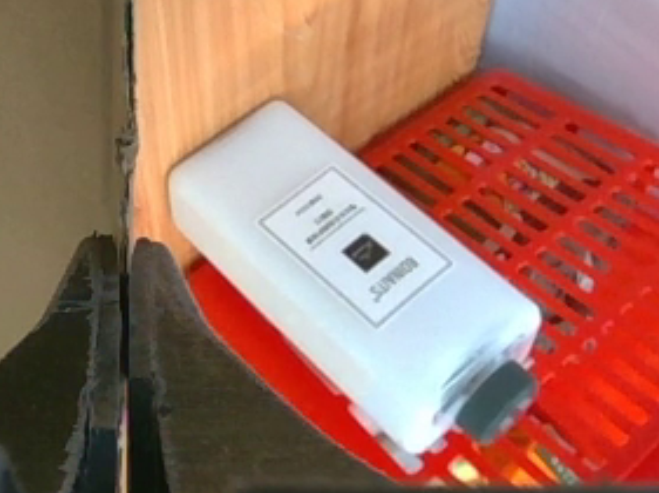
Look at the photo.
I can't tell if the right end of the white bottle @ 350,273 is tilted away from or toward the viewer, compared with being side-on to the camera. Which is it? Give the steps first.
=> Ends: right 506,427; left 208,132
Axis, left to right (right, down, forward): [0.66, 0.65, -0.37]
Result: toward
